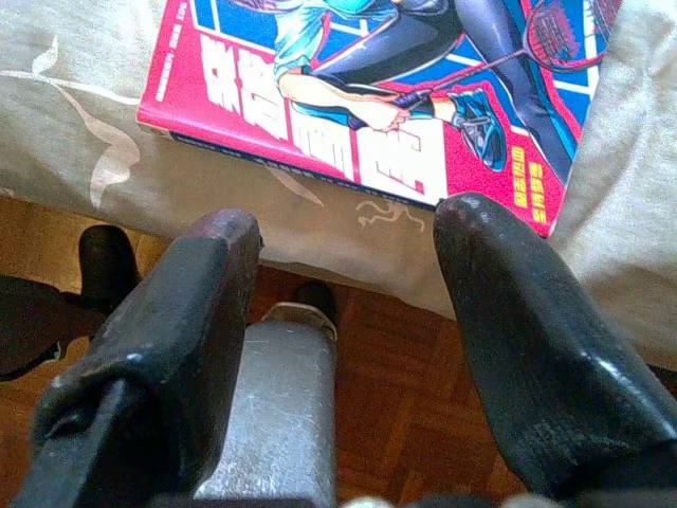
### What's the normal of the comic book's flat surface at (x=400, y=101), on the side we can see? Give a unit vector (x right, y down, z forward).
[-0.02, 0.02, -1.00]

